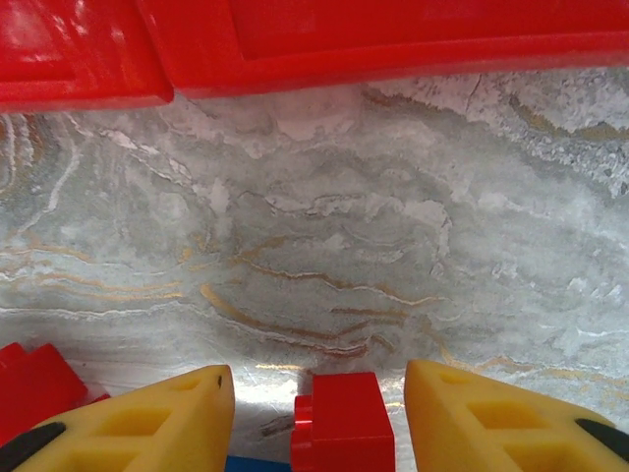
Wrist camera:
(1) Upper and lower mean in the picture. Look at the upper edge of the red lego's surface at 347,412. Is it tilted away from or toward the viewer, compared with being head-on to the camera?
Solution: Away
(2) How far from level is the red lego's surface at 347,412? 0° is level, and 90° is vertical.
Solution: 89 deg
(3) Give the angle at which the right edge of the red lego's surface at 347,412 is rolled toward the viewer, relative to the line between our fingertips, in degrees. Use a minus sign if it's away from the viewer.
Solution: 3
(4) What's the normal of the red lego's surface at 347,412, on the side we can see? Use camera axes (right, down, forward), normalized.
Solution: x=-0.07, y=-0.99, z=-0.13
